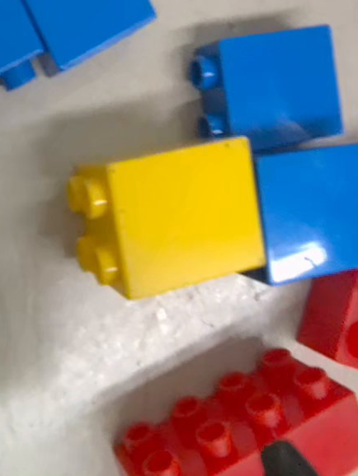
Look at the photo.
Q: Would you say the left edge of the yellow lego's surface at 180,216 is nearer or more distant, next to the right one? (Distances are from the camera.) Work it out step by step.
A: Normal (right, down, forward): (0.40, 0.10, -0.91)
Result: Nearer
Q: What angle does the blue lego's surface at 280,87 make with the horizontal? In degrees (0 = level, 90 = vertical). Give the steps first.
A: Normal (right, down, forward): (0.39, 0.14, -0.91)
Up: (0.40, 0.11, -0.91)
Result: 2 degrees
